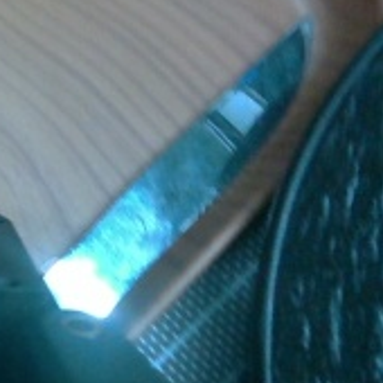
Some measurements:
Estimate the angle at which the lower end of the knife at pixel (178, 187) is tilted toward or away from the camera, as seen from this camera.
27 degrees toward
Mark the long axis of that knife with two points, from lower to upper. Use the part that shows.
(65, 310) and (323, 28)
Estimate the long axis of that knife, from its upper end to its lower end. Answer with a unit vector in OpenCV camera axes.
[-0.56, 0.71, -0.43]
